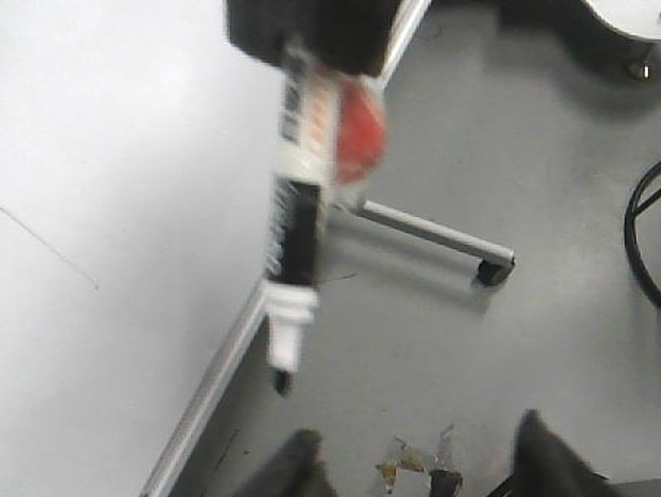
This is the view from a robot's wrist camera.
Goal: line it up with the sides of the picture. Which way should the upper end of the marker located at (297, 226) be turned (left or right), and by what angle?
Turn it left by 6°
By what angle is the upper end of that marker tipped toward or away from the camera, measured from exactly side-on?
Toward by 6°
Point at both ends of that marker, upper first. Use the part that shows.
(317, 48) and (278, 394)
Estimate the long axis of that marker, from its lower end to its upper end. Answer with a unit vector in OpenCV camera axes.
[0.13, -0.98, -0.13]
